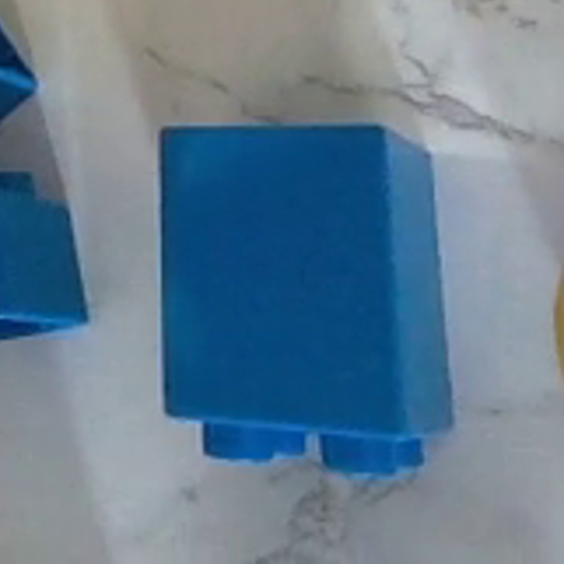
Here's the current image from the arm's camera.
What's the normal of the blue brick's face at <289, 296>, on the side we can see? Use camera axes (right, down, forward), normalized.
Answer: (-0.27, -0.06, -0.96)
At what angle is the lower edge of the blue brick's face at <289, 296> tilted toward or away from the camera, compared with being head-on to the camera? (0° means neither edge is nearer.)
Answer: toward by 3°
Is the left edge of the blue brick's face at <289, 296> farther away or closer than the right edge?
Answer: farther away
